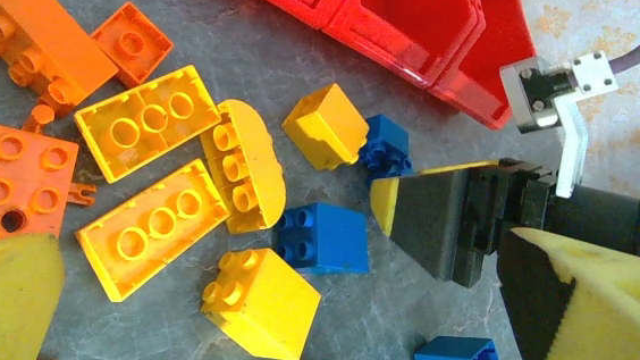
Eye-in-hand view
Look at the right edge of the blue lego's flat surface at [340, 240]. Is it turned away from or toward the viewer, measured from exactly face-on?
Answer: away from the viewer
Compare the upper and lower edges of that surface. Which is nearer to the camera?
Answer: the lower edge
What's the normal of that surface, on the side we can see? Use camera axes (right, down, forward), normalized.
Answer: x=0.70, y=-0.19, z=-0.69
